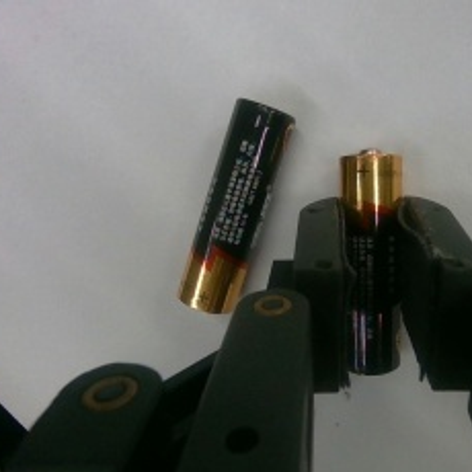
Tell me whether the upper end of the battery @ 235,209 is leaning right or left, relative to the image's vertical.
right
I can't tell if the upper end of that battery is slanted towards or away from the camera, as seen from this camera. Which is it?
towards the camera
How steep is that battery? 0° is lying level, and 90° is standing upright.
2 deg
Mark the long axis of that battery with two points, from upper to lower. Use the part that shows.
265,106 and 205,311
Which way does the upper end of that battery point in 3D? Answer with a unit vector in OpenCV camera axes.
(0.27, -0.93, -0.24)
